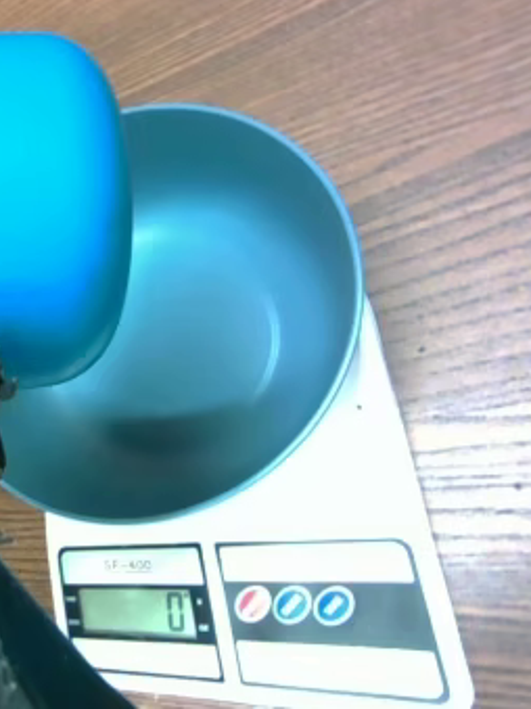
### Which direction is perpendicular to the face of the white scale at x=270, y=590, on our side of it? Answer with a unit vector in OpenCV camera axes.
x=-0.18, y=-0.15, z=-0.97

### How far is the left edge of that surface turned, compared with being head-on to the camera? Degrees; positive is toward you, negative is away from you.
-11

